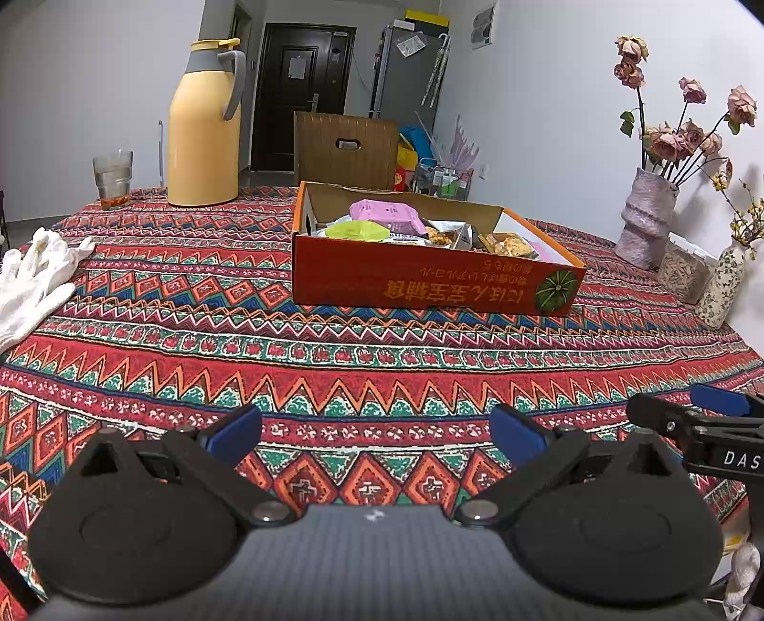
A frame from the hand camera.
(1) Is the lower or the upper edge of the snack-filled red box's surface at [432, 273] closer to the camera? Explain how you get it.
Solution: Normal (right, down, forward): [0.15, 0.60, -0.79]
Result: upper
